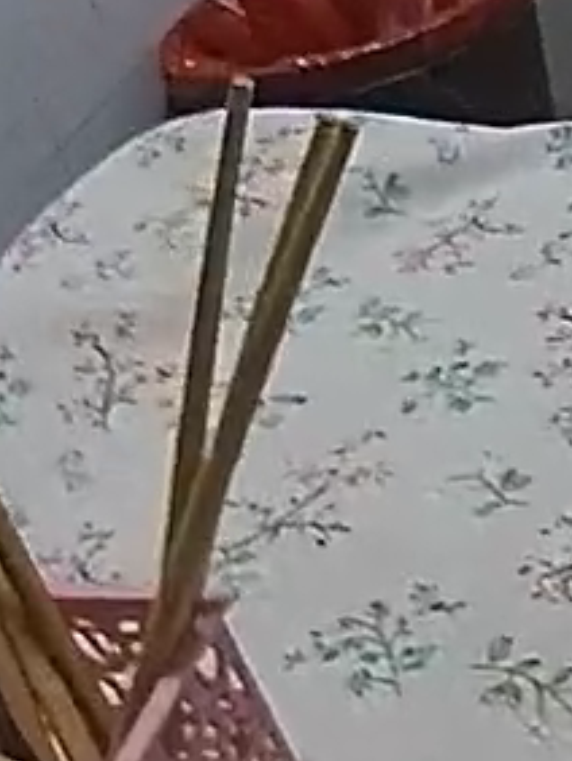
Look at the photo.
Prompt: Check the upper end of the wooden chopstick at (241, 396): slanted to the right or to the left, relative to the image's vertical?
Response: Right

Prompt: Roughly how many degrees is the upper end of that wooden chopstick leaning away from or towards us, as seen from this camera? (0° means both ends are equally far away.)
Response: 20° towards

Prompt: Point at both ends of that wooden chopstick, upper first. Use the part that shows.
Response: (342, 121) and (153, 676)

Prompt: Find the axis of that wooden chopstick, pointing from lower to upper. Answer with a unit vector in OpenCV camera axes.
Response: [0.32, -0.89, -0.32]

